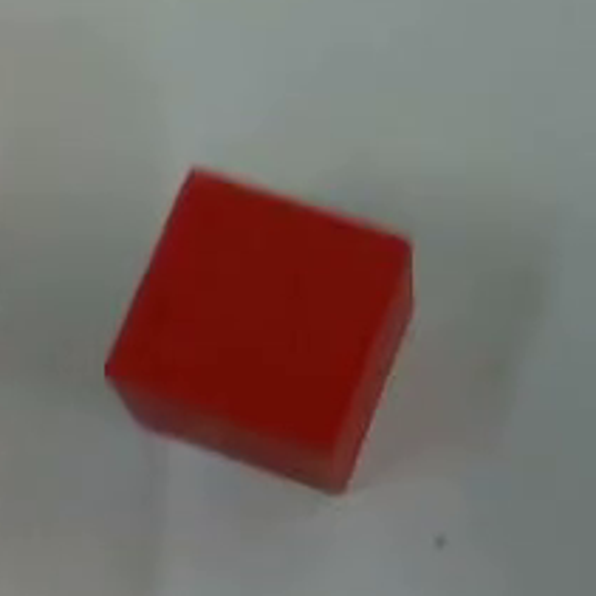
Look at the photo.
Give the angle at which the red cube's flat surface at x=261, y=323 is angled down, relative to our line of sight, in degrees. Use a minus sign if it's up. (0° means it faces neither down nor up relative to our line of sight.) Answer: -19
